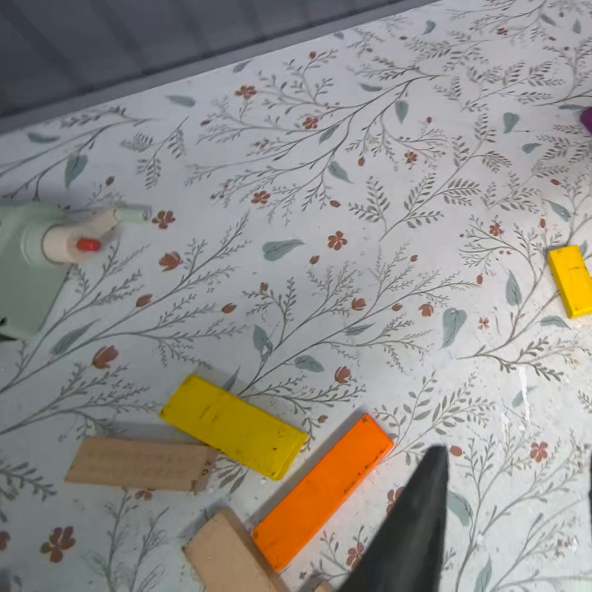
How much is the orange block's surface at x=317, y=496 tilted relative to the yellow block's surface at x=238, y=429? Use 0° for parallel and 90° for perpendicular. 0°
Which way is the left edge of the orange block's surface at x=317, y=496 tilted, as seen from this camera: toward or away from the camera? away from the camera
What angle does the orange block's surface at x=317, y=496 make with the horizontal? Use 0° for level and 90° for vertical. 1°
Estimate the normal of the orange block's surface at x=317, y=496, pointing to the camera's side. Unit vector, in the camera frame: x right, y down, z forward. x=-0.30, y=-0.36, z=-0.88
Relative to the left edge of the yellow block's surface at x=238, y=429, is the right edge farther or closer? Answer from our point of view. closer
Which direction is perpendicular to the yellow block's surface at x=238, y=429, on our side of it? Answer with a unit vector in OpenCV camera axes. x=-0.30, y=-0.37, z=-0.88
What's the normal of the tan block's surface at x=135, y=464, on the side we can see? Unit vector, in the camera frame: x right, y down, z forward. x=-0.31, y=-0.34, z=-0.89
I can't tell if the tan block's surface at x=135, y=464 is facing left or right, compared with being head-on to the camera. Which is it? left
